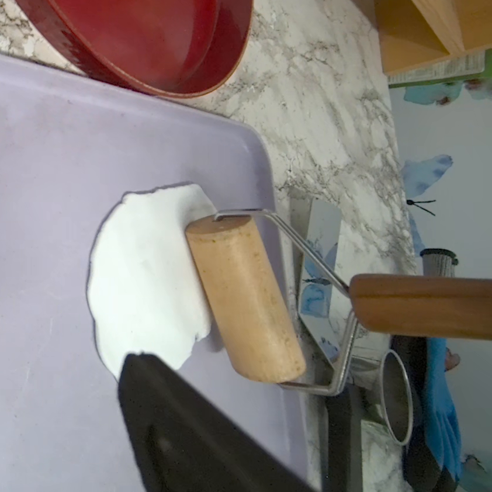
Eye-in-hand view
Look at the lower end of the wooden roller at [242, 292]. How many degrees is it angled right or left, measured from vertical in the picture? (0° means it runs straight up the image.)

right by 20°

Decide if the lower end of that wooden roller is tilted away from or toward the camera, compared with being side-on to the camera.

away

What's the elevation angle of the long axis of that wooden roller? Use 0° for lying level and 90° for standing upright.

6°

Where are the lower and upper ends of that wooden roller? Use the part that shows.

[275, 382] and [213, 215]

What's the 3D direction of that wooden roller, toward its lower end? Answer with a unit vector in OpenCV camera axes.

[0.26, 0.93, 0.25]

